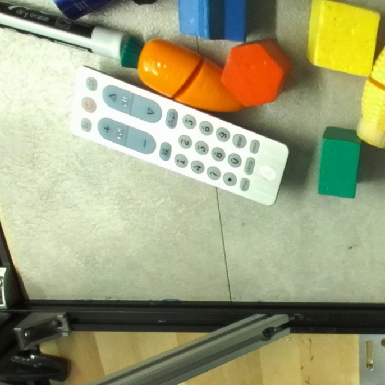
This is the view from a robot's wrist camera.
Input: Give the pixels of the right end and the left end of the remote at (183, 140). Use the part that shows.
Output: (282, 181) and (70, 94)
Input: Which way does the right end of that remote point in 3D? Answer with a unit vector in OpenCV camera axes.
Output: x=0.91, y=0.35, z=-0.20
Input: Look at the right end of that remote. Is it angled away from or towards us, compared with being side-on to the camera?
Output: towards us
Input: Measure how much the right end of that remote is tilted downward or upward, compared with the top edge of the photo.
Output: 22° downward
